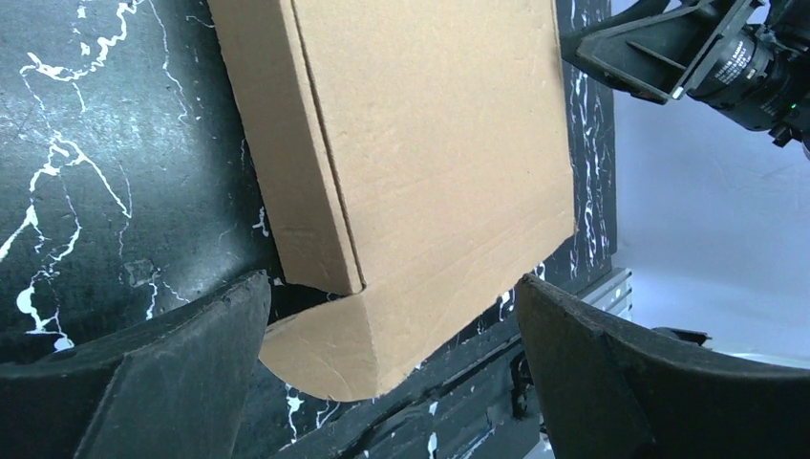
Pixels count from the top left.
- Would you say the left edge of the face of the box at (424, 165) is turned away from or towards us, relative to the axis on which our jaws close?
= towards
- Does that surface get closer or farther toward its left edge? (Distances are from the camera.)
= closer
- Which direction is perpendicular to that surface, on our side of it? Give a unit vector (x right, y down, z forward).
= (0.73, 0.02, -0.69)
